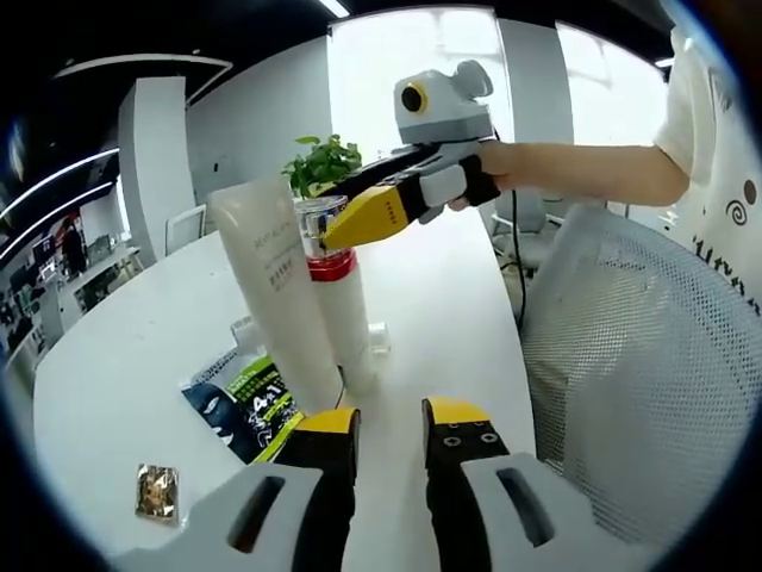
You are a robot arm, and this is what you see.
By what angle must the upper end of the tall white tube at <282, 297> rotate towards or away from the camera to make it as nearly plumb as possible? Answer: turn it towards the camera by 3 degrees
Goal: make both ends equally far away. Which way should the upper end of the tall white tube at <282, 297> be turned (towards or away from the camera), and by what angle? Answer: turn it away from the camera by 30 degrees
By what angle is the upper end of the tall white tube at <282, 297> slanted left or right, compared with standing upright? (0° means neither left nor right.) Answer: left by 2 degrees
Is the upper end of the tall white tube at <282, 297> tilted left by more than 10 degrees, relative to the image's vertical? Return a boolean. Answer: true
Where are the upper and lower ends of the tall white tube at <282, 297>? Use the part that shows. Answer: <250, 180> and <329, 409>
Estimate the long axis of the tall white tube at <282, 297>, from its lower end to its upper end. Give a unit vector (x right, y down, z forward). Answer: (-0.14, -0.88, -0.45)
